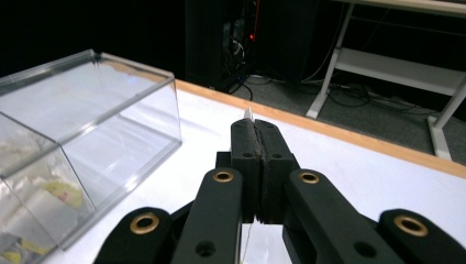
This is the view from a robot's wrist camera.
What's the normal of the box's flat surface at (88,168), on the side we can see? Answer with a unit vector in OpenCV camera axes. x=0.88, y=0.35, z=-0.32
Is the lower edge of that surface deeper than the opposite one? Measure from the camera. yes
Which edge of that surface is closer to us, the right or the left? the left edge
